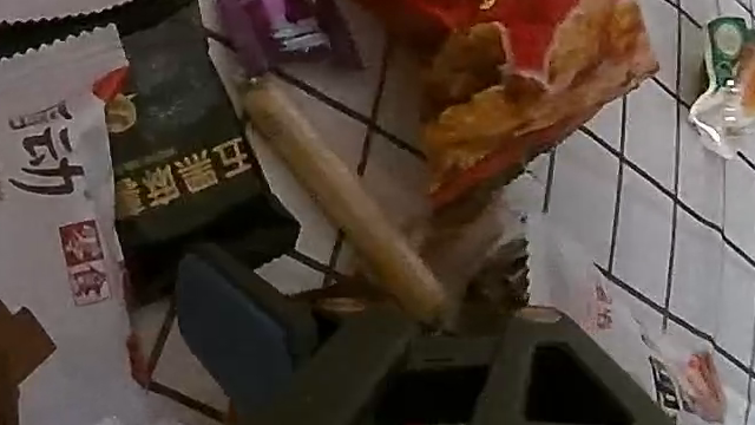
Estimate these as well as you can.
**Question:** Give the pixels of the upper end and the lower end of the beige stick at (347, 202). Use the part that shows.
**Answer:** (250, 85) and (439, 321)

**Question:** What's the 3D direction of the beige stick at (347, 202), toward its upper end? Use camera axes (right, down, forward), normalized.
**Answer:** [-0.63, -0.75, -0.18]

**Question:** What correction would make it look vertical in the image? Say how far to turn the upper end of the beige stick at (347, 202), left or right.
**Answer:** turn it 39 deg right

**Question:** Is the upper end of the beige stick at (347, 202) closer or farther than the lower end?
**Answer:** closer

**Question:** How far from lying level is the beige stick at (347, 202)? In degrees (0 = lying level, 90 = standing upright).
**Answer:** 3 deg

